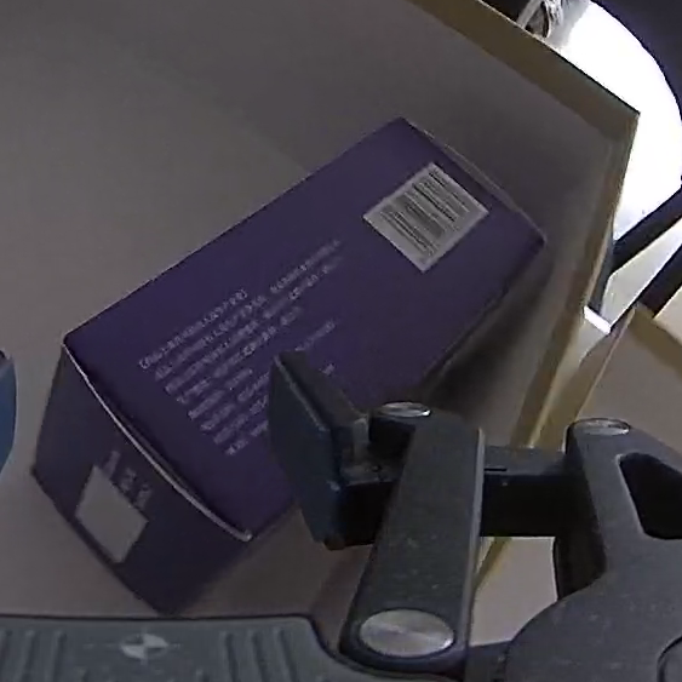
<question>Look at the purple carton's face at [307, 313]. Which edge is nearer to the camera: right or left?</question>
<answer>the left edge</answer>
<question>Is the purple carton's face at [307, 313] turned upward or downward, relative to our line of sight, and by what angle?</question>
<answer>upward by 33 degrees</answer>
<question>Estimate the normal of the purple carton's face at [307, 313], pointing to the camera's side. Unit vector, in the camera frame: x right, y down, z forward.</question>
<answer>(0.35, -0.49, -0.80)</answer>
